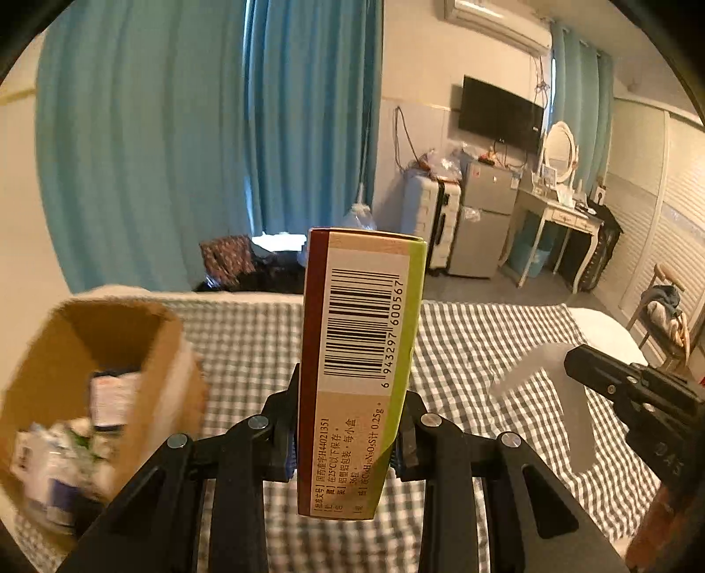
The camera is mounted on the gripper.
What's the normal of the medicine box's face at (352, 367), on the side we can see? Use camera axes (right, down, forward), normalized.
[0.02, 0.09, -1.00]
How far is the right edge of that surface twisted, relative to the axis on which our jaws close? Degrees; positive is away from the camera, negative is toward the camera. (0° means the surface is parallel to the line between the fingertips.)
-1
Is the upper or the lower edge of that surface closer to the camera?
Upper.
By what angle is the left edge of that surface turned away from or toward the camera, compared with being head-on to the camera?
Toward by 1 deg.
